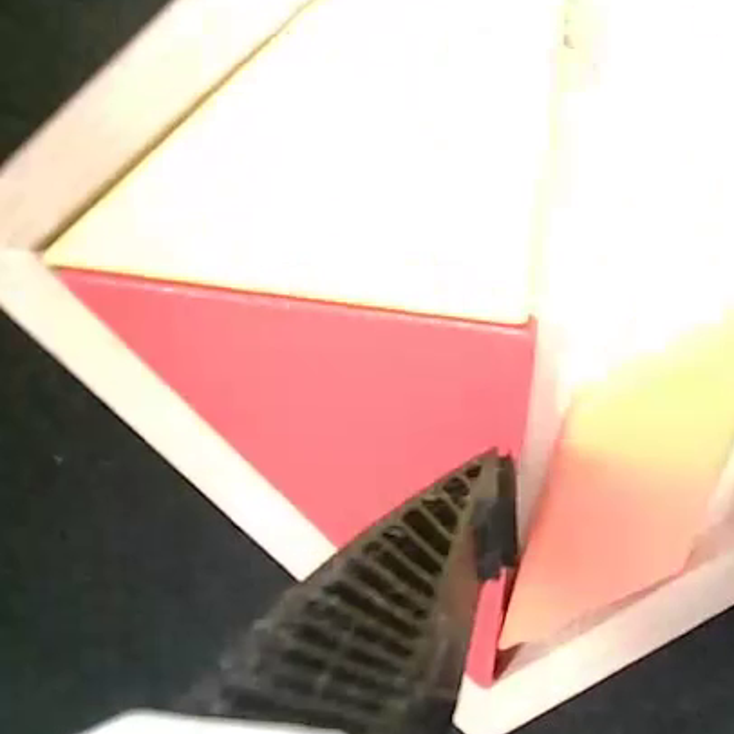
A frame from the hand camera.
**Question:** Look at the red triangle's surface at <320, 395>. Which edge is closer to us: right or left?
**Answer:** the right edge

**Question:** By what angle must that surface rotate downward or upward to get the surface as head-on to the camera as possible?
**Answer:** turn it upward by 26°

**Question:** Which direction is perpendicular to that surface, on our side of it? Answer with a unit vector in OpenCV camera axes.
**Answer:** [-0.22, 0.39, -0.89]

